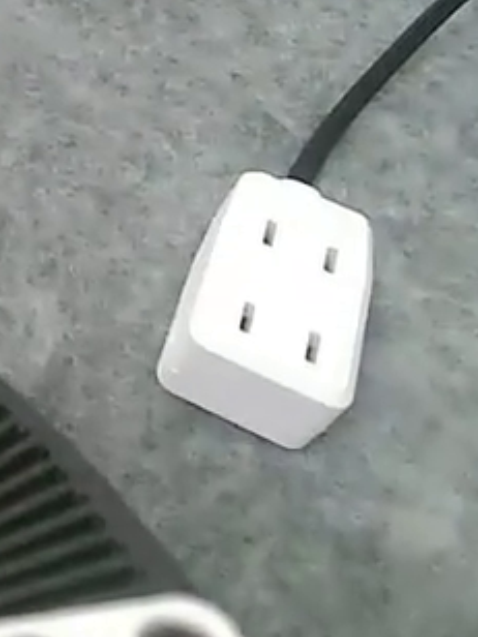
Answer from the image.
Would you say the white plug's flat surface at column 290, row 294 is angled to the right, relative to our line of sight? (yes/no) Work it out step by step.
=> Normal (right, down, forward): x=0.36, y=-0.51, z=-0.78
Result: yes
